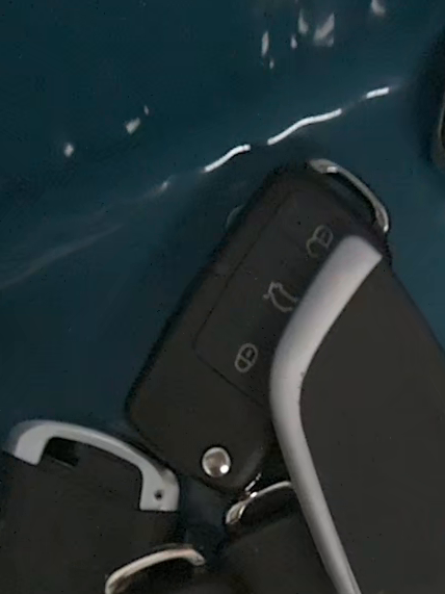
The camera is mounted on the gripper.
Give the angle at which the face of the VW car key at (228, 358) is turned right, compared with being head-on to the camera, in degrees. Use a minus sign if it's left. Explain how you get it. Normal (right, down, forward): (-0.04, -0.20, -0.98)
Result: -2
